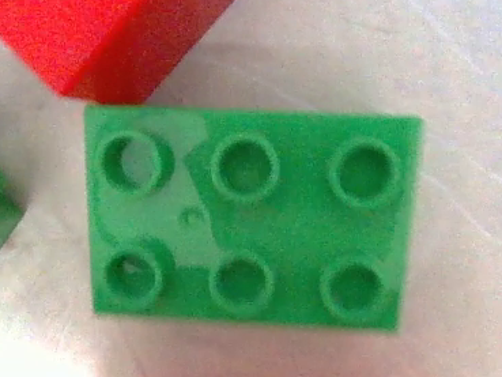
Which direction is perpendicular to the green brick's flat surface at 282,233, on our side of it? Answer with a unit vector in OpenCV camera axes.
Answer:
(-0.07, 0.07, -1.00)
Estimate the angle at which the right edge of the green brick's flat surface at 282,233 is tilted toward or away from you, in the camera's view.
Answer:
Toward by 1 degree.
